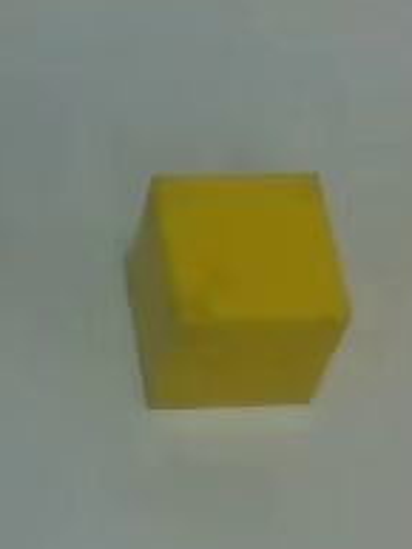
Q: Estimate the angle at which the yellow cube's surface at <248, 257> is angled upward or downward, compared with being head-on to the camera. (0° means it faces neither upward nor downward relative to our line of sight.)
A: up by 35°
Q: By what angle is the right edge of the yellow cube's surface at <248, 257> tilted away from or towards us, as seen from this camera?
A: away by 12°
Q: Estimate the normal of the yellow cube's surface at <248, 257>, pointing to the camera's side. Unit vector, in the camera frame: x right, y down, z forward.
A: (0.15, -0.55, -0.82)
